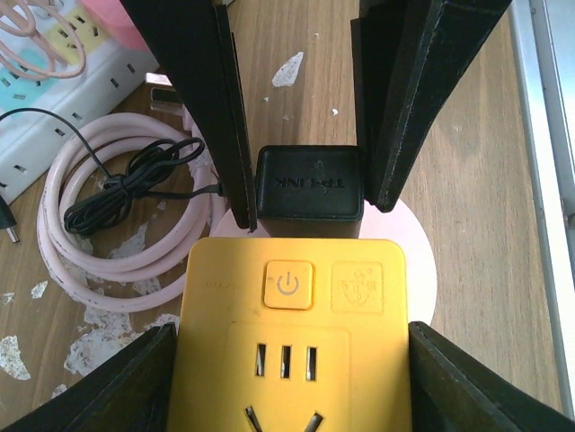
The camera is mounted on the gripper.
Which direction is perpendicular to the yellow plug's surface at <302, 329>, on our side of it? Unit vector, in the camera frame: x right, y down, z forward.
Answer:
[-0.13, -0.31, -0.94]
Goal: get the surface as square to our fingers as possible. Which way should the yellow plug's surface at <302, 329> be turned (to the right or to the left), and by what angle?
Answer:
Turn it 10 deg to the right
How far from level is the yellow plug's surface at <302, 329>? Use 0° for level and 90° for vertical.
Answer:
4 deg
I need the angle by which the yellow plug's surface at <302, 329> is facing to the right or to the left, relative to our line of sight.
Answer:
5 deg to the left
